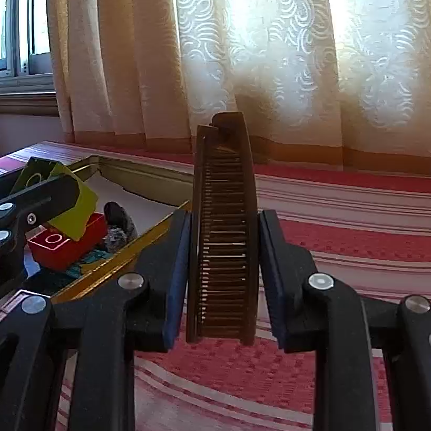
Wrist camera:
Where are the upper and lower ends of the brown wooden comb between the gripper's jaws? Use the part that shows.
<226, 112> and <224, 345>
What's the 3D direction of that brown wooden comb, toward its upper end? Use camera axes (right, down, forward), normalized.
x=0.02, y=-0.91, z=0.41
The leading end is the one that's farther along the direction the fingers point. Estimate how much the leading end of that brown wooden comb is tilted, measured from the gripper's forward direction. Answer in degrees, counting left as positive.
-1
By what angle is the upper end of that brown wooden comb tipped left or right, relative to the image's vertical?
1 degree right
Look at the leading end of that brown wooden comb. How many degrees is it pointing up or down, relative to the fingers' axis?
37 degrees up
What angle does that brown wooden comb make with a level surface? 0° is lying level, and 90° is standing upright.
36 degrees
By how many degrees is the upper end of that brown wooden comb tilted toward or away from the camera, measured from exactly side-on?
25 degrees away from the camera
